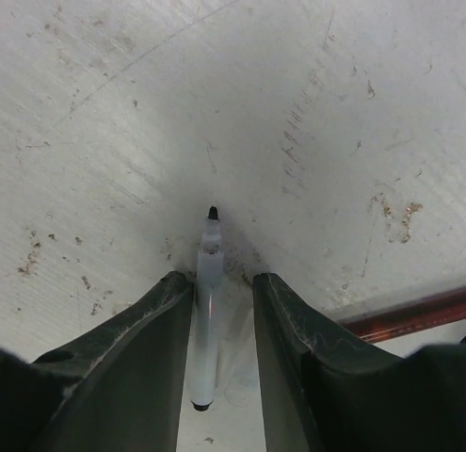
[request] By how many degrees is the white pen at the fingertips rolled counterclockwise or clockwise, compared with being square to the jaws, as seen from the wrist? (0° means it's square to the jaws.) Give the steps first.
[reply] Ends: upper (x=212, y=206); lower (x=202, y=411)
Axis, lower to upper (right, down, forward): [0.07, -0.91, -0.41]
Fingers: [-0.01, -0.77, 0.64]
Result: 4° clockwise
